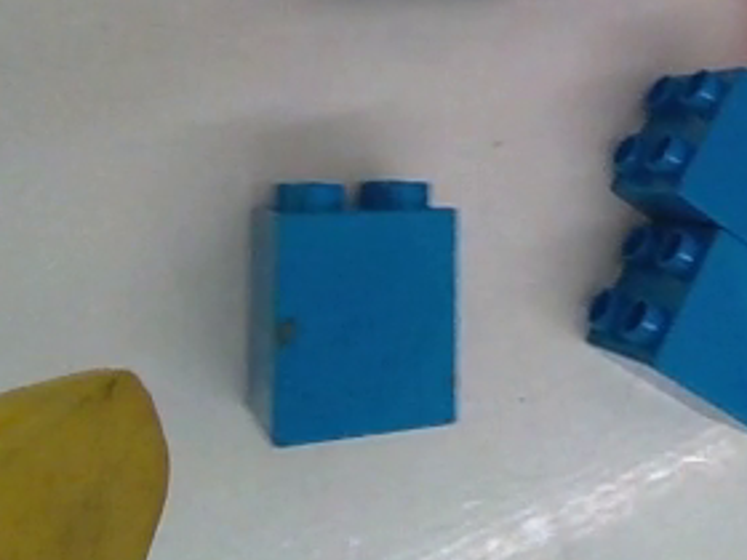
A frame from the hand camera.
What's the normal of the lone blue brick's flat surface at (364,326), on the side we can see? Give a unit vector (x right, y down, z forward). [0.23, 0.10, -0.97]
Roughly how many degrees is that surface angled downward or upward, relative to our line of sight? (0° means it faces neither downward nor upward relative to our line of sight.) Downward by 8 degrees.
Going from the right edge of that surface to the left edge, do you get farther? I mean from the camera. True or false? False.
